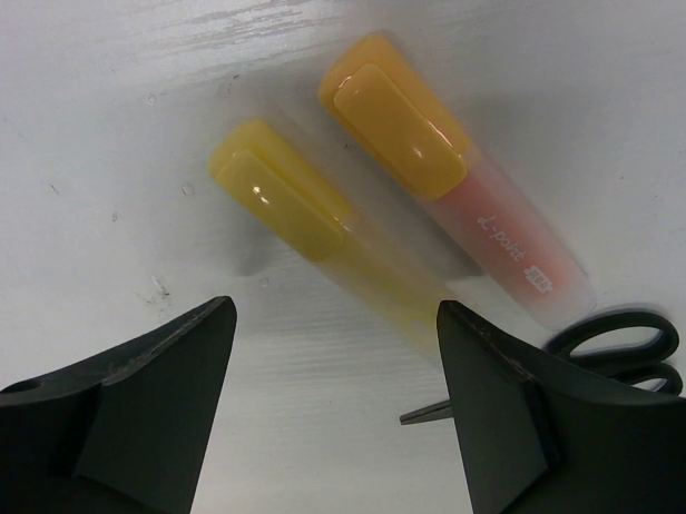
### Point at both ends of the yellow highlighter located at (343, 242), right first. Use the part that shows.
(459, 342) and (224, 141)

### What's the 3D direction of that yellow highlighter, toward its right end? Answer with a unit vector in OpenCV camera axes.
(0.68, 0.57, 0.45)

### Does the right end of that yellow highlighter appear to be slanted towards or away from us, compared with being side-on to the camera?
away

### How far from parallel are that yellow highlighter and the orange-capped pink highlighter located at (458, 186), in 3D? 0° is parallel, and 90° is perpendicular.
1 degree

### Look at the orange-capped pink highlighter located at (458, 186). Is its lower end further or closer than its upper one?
further

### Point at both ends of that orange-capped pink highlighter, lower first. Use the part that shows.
(577, 320) and (341, 57)

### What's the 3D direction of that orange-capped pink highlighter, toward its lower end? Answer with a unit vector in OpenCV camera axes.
(0.70, 0.57, 0.43)

